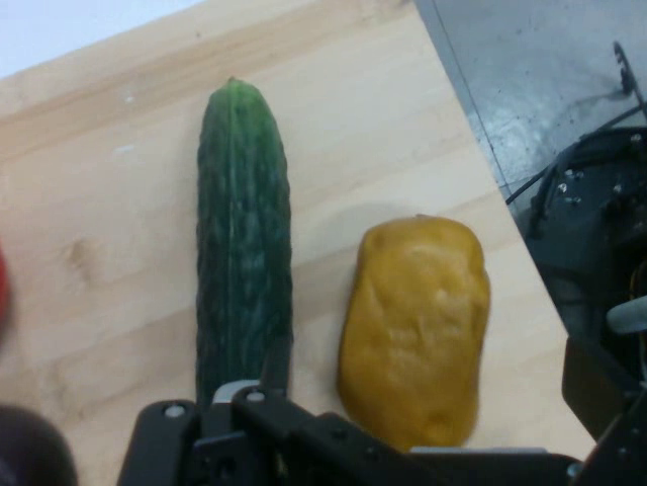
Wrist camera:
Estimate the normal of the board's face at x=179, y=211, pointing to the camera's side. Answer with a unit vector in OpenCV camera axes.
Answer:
(-0.05, -0.19, -0.98)
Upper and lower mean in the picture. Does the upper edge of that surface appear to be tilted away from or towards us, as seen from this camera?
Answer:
Away
